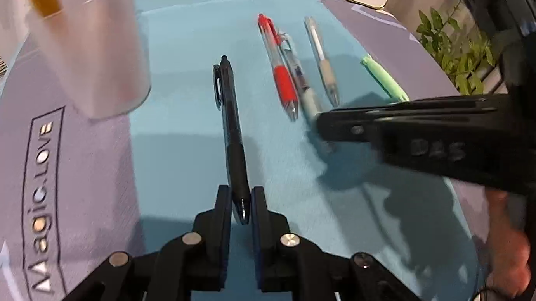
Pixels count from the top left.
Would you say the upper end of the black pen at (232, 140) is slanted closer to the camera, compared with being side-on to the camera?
no

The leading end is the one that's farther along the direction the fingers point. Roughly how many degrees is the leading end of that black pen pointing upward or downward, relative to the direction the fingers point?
37 degrees up

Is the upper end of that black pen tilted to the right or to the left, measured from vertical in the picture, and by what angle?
8 degrees left

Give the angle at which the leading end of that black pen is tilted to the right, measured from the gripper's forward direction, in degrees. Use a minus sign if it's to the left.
-10

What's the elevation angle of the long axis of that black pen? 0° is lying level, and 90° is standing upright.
7 degrees

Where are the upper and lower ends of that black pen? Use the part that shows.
(220, 56) and (245, 224)

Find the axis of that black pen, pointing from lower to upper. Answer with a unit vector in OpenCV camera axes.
(-0.20, -0.82, 0.53)

